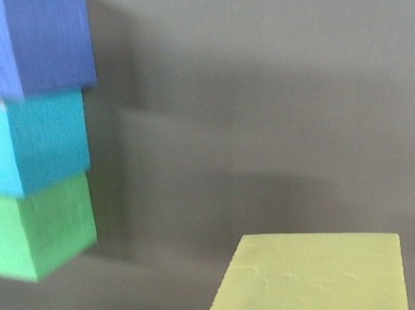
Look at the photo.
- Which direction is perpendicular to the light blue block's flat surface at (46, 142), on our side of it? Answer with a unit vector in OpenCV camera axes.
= [0.91, 0.16, -0.39]
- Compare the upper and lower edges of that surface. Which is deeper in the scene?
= lower
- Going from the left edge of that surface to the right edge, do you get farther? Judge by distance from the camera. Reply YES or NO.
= YES
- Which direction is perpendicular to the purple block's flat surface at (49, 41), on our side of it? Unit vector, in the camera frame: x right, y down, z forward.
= [0.92, 0.11, -0.38]
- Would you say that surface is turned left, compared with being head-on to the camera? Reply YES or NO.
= NO
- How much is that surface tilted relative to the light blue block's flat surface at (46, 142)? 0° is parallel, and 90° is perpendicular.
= 3 deg
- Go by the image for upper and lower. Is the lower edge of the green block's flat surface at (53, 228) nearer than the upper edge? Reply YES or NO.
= NO
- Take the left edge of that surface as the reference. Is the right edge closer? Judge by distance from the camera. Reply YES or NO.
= NO
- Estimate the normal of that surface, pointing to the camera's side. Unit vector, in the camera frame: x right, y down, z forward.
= [0.91, 0.07, -0.41]
